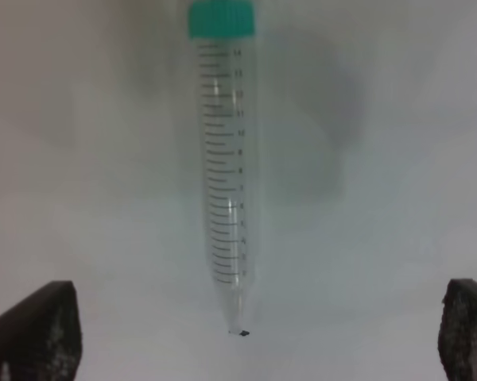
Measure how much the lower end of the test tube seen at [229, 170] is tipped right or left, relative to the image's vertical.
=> Right by 1°
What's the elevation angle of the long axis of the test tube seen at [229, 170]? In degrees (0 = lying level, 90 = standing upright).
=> 0°
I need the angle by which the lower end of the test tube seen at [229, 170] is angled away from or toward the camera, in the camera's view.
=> Away by 14°
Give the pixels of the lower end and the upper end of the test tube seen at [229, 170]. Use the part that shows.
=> [232, 335] and [226, 0]
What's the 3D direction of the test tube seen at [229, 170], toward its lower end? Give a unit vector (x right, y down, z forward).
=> x=0.02, y=0.97, z=0.25
